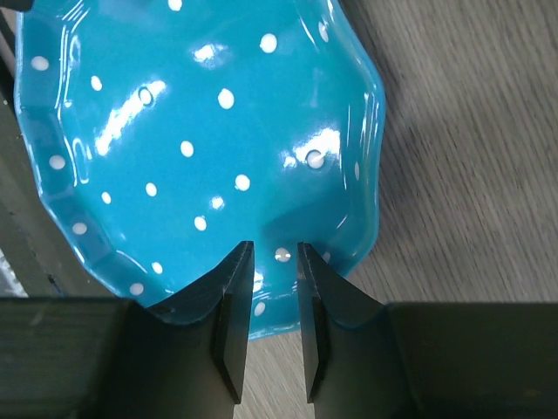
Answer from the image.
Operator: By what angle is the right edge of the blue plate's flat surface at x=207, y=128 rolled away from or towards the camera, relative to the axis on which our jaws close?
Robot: towards the camera by 23°
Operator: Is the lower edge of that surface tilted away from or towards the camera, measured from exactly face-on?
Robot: away from the camera
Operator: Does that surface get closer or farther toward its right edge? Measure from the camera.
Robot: closer
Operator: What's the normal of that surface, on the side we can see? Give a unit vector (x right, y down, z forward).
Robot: x=-0.40, y=0.32, z=-0.86
